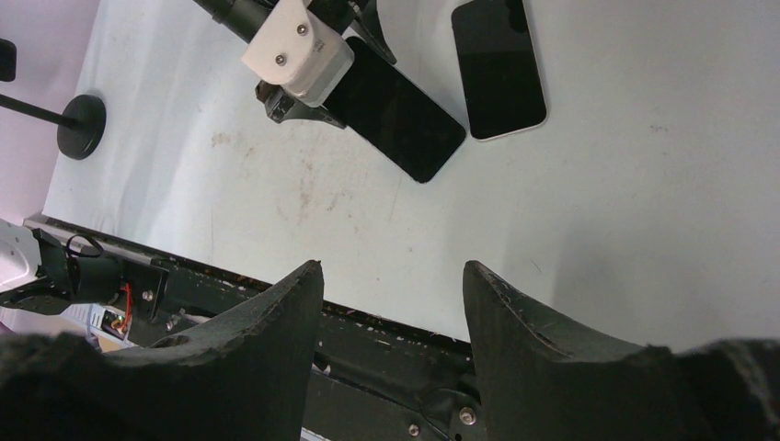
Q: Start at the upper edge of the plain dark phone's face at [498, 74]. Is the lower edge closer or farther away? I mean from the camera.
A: Closer
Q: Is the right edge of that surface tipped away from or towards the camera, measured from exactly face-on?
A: Towards
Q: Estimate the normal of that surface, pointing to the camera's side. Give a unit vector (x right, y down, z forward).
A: [-0.43, -0.13, -0.89]
